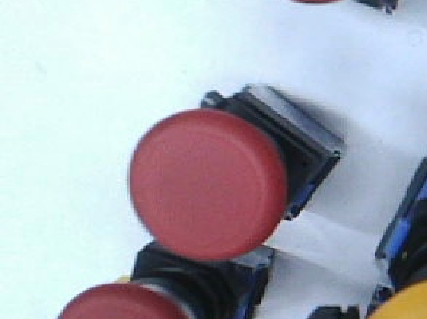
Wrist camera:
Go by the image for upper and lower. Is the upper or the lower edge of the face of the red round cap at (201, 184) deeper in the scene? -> Lower
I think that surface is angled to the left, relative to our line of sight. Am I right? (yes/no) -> Yes
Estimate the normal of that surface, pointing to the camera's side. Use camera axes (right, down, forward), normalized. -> (-0.34, 0.16, -0.93)
